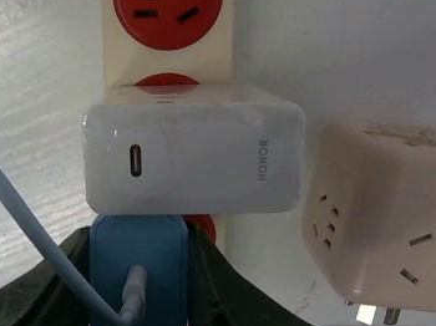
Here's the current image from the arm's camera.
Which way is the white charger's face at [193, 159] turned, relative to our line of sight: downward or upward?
downward
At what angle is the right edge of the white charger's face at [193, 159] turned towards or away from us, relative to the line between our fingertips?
1° away from us
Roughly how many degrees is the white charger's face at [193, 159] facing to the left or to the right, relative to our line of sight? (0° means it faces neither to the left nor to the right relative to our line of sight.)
5° to the right
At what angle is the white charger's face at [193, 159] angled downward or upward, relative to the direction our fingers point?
35° upward
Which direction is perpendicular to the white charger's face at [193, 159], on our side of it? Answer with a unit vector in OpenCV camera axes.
x=0.12, y=0.22, z=-0.97
